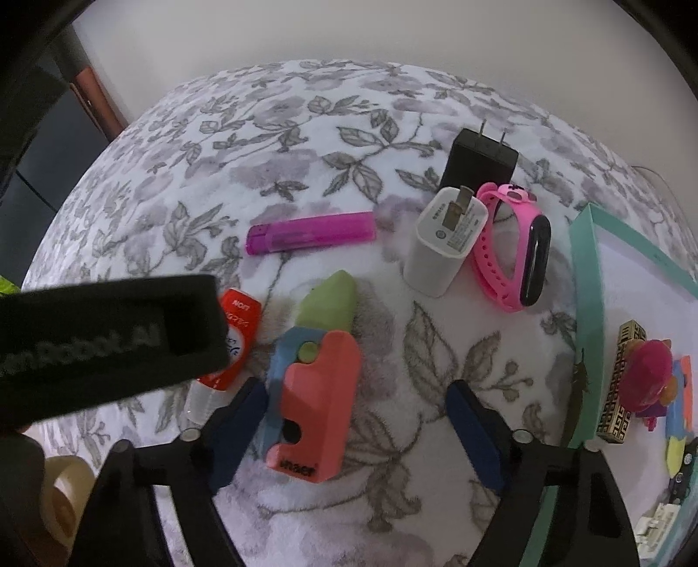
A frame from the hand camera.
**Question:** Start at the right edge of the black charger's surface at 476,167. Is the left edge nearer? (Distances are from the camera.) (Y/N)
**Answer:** N

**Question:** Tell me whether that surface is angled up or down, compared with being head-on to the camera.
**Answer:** Down.

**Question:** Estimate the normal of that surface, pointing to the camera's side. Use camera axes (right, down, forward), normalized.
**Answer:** (-0.57, 0.68, -0.46)

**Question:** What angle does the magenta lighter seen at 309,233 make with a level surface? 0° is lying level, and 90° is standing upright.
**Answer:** 2 degrees.

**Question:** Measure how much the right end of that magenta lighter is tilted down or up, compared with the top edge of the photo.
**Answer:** 7 degrees up.

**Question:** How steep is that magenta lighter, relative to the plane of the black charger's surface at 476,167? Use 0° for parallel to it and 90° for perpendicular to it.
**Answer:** 37 degrees.

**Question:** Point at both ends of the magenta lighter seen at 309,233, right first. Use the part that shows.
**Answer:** 376,227 and 244,242

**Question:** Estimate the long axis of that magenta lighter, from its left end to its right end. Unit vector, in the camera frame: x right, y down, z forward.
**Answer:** (1.00, -0.08, -0.05)

